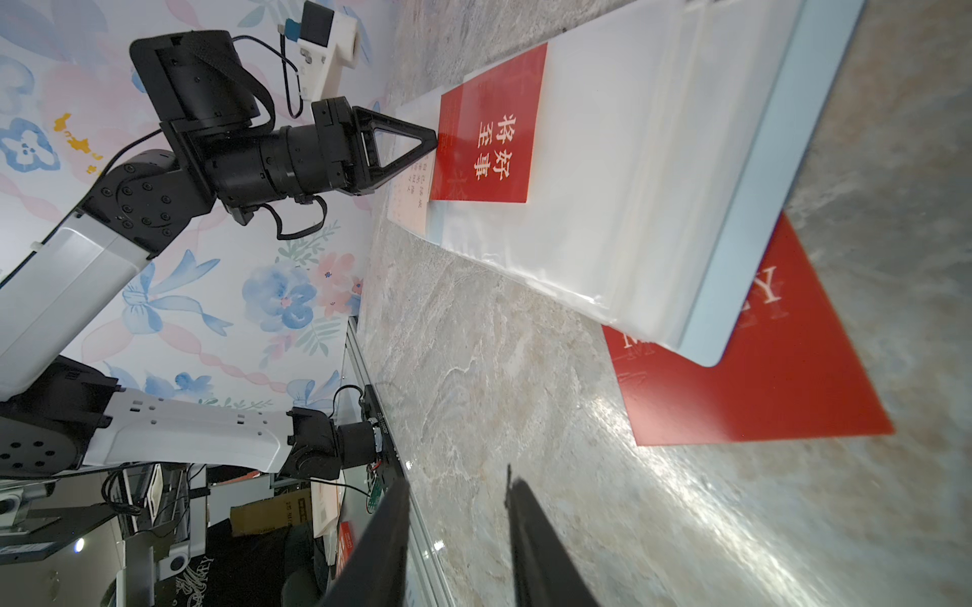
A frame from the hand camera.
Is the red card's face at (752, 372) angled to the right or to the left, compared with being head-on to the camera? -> To the left
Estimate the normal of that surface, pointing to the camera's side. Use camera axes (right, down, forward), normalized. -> [-0.82, -0.02, -0.57]
